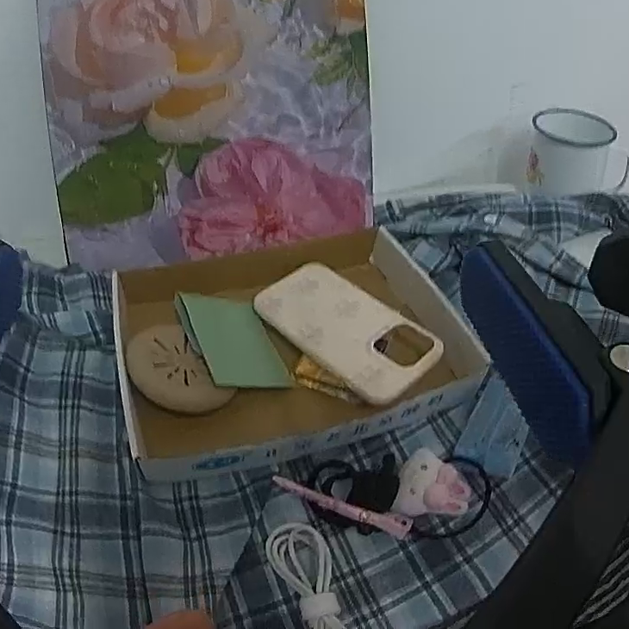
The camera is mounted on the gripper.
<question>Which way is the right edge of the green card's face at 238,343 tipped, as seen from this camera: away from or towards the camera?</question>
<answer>away from the camera</answer>
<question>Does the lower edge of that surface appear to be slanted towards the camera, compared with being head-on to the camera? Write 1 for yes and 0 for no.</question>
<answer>1</answer>
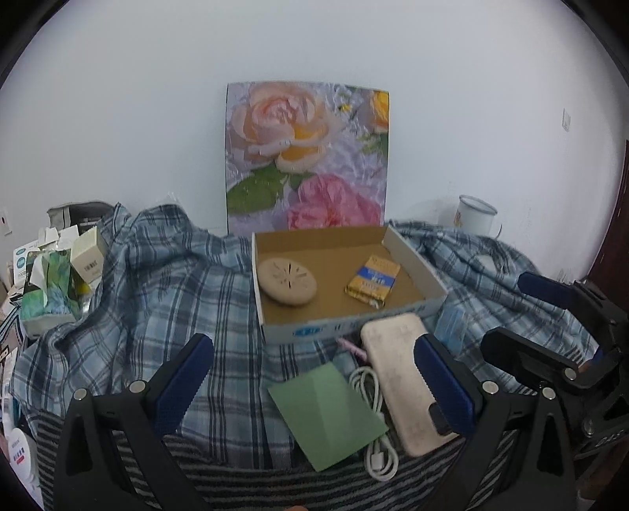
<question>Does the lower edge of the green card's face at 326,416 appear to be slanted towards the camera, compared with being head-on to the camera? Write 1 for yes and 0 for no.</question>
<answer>1</answer>
